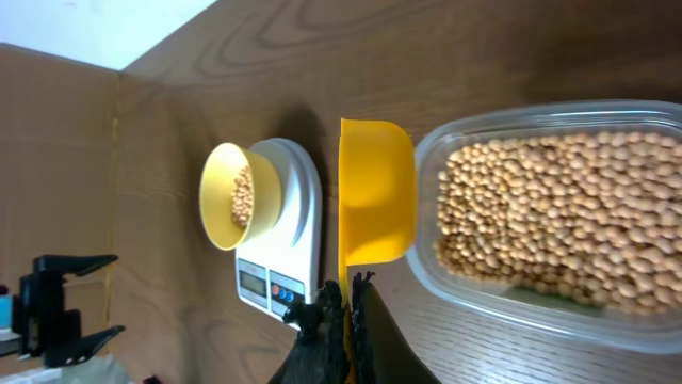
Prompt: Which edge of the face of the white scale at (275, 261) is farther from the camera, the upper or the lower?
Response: lower

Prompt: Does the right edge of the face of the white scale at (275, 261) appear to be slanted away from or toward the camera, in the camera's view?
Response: toward

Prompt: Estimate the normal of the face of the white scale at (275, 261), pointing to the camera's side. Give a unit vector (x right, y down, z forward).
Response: [-0.68, 0.10, -0.73]

